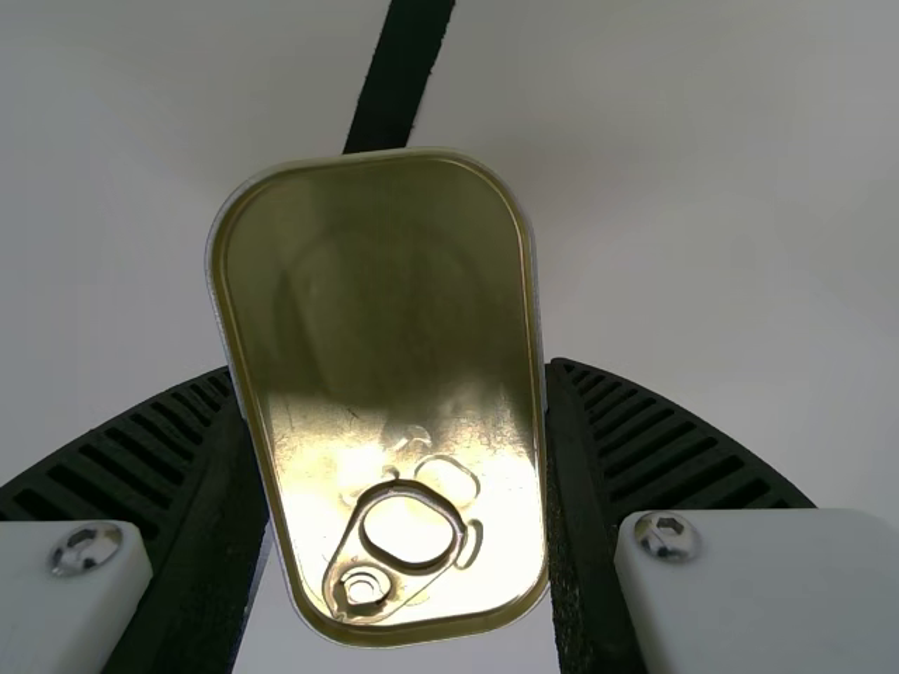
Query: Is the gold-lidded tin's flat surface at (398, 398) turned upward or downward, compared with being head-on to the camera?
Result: down
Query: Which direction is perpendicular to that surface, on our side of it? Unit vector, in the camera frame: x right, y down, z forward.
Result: x=0.10, y=0.14, z=-0.99
